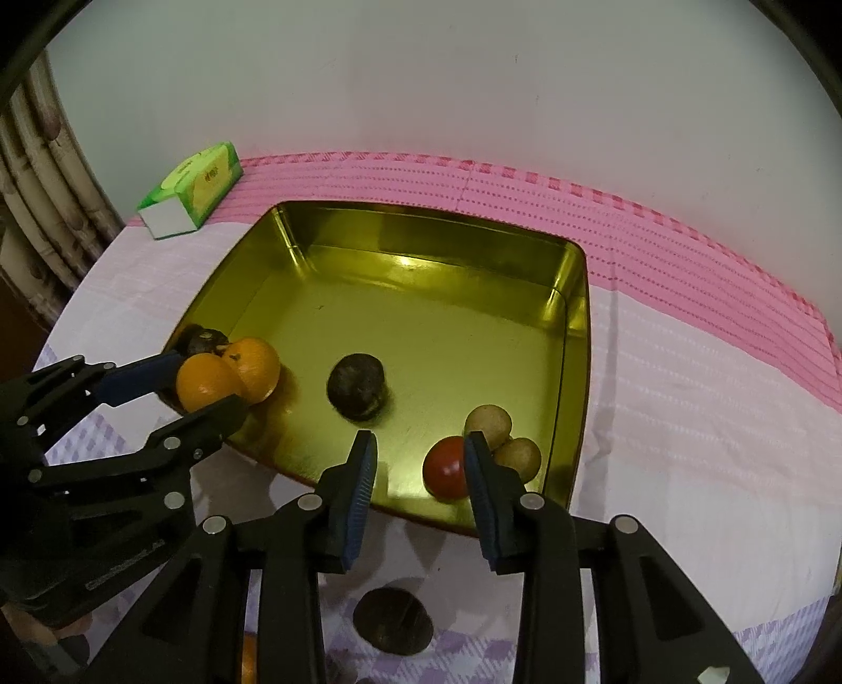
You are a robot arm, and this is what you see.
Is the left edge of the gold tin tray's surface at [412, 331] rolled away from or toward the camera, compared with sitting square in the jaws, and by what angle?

Away from the camera by 4°

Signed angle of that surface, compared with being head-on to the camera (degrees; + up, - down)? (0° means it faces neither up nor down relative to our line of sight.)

34

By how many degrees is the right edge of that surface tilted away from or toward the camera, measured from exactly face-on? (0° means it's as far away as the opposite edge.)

Toward the camera by 5°

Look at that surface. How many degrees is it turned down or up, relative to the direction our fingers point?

Up by 44°

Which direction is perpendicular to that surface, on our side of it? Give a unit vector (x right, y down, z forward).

(-0.05, -0.52, -0.85)

